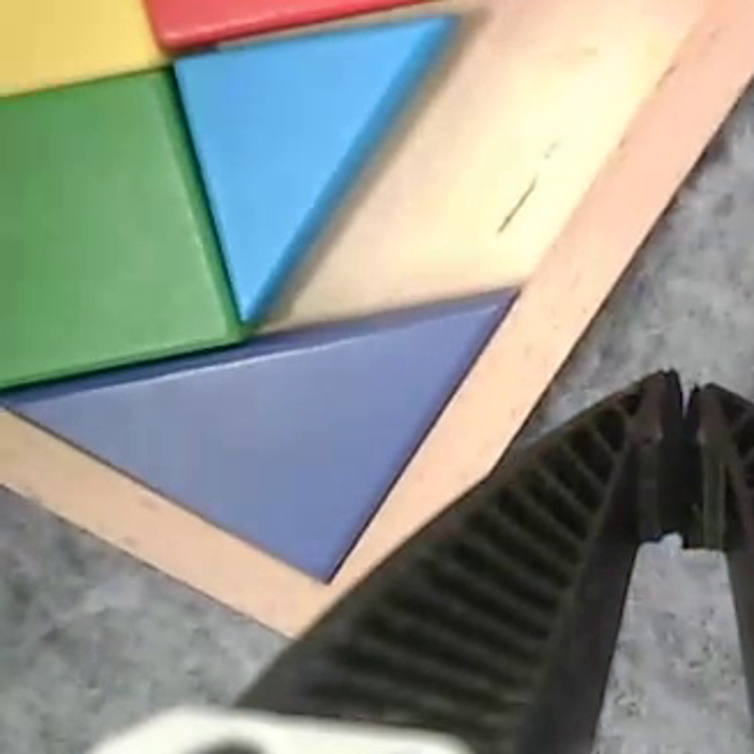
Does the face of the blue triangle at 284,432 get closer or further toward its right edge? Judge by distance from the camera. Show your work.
Normal (right, down, forward): x=-0.27, y=0.29, z=-0.92
Result: closer

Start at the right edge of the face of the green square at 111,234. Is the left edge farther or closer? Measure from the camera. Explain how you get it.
Normal (right, down, forward): x=-0.26, y=0.30, z=-0.92
Result: farther

